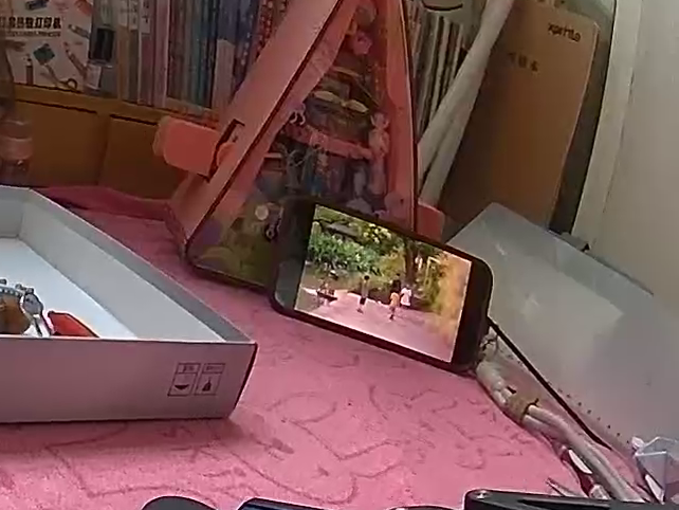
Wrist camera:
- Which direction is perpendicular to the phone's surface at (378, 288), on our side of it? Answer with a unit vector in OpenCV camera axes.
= x=0.32, y=-0.08, z=-0.94
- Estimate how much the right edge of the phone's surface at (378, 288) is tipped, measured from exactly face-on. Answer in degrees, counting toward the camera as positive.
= -22
